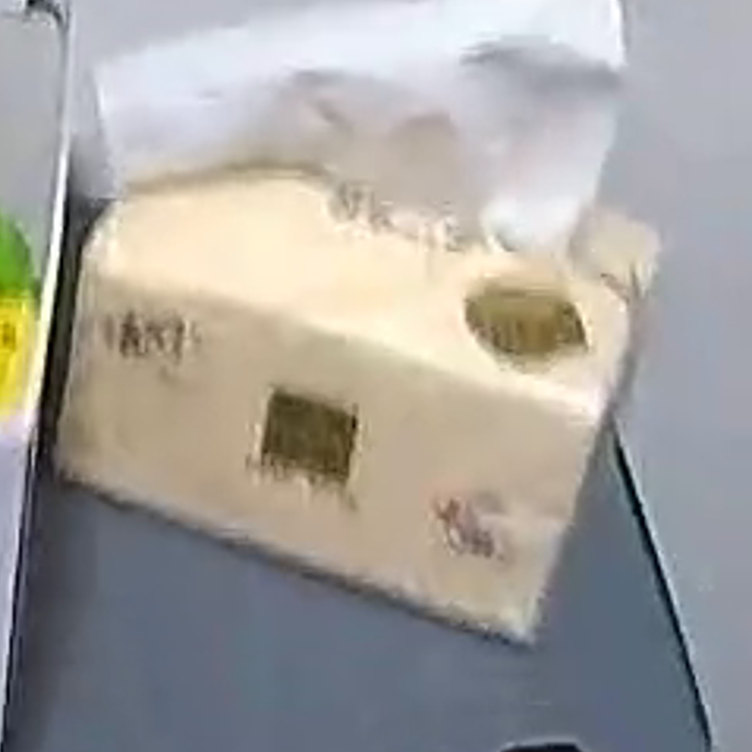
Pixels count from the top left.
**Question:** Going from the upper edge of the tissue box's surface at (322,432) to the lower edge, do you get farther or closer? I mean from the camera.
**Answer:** Farther.

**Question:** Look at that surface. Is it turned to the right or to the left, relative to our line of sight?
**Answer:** Left.

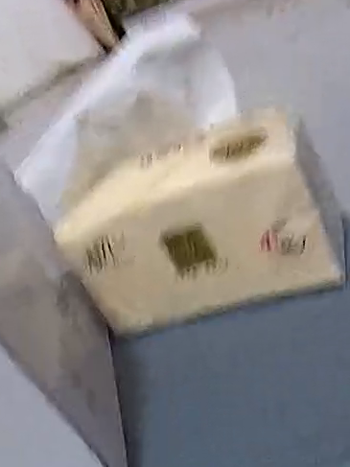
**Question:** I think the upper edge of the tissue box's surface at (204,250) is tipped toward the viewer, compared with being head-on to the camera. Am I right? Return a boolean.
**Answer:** True

